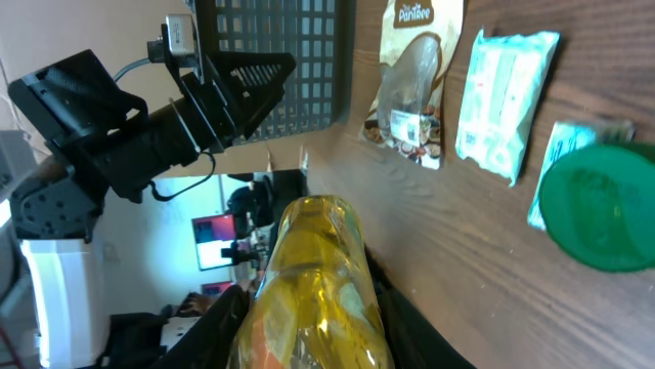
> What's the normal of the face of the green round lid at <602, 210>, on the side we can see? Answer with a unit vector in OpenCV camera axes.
[-0.94, 0.10, -0.31]
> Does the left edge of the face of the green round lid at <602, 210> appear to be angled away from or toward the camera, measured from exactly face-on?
Away.
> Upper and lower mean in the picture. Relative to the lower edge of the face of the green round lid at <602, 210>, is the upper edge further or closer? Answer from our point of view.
Closer.
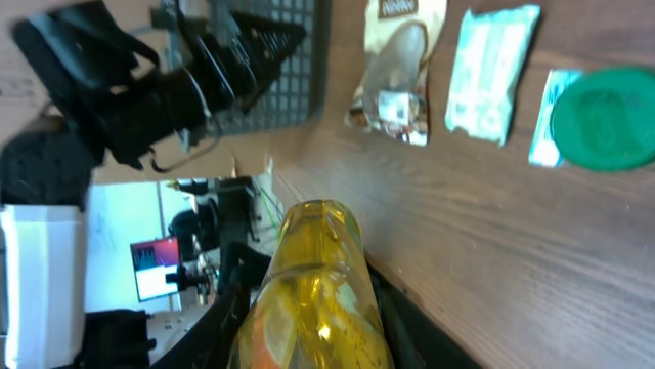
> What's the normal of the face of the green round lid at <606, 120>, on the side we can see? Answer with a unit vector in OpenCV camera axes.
[-0.87, 0.10, -0.48]
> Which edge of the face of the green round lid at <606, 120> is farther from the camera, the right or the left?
Left.
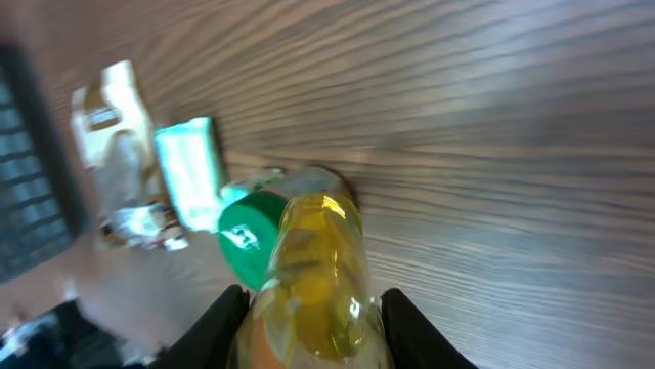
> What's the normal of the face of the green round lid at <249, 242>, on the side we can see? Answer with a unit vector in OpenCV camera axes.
[-0.53, 0.32, -0.79]
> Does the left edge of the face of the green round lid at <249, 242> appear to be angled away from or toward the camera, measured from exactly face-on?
Away.
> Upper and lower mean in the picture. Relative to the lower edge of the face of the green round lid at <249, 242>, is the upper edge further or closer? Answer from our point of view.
Closer.
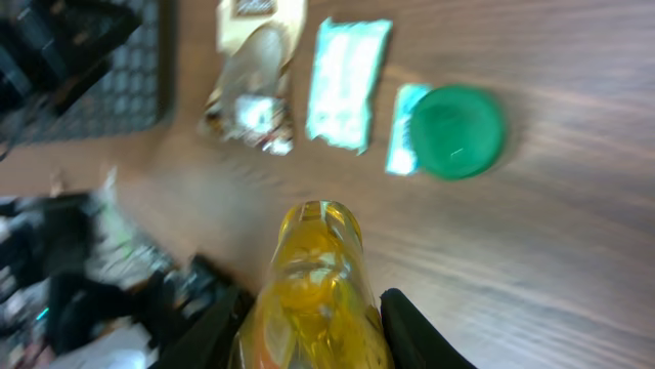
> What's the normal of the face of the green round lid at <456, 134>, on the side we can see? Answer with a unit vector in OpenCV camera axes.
[-0.61, 0.14, -0.78]
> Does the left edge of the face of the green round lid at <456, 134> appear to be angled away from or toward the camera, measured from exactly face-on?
Away.
